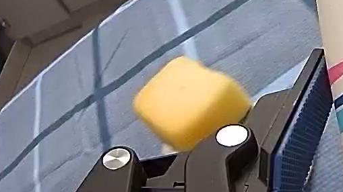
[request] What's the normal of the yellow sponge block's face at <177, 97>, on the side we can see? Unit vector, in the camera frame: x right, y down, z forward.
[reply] (-0.53, -0.65, -0.55)
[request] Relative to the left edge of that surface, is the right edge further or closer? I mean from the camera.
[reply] Closer
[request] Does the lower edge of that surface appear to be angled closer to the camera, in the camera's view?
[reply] Yes
